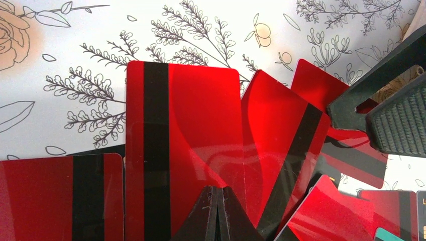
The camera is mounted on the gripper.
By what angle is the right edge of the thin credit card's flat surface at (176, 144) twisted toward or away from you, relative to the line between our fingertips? away from me by 19°
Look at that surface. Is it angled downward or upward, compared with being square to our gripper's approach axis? upward
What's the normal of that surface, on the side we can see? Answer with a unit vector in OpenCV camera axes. x=0.29, y=-0.13, z=-0.95
